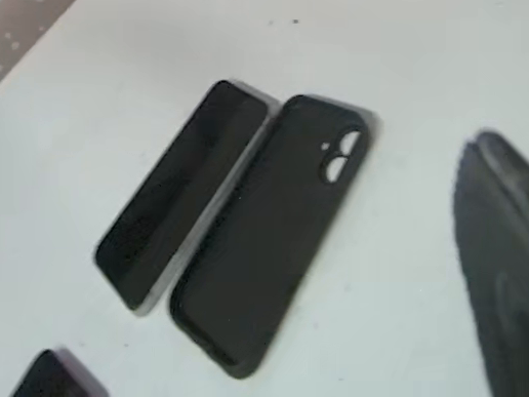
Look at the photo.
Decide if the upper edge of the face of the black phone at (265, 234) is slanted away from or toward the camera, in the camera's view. Away from the camera.
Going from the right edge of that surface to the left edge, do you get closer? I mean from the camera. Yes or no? No.
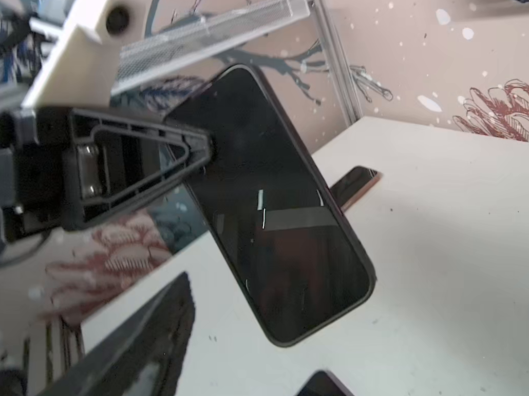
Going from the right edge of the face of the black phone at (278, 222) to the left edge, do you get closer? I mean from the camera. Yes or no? No.
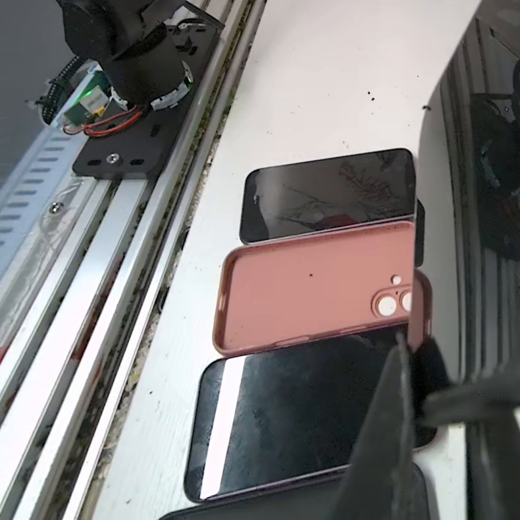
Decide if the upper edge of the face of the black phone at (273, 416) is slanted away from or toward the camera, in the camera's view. Away from the camera.
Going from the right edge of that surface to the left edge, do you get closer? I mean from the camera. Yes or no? No.
